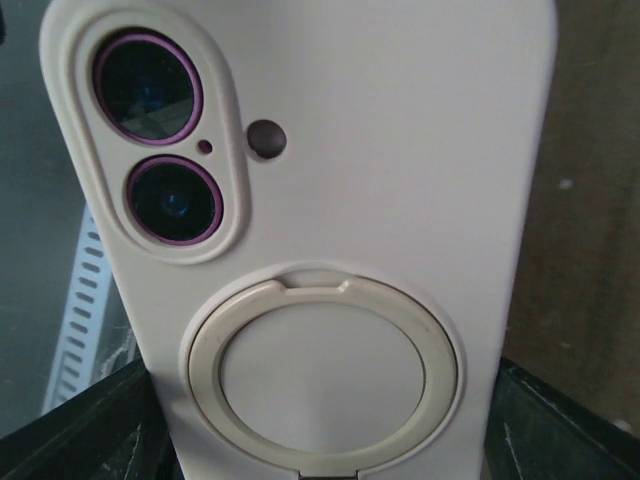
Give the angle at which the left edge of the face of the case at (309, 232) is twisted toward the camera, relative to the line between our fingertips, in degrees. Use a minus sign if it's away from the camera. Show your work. Normal (right, down, forward): [-0.02, 0.37, -0.93]
Line between the fingertips: [1.00, 0.00, -0.01]
Result: 0
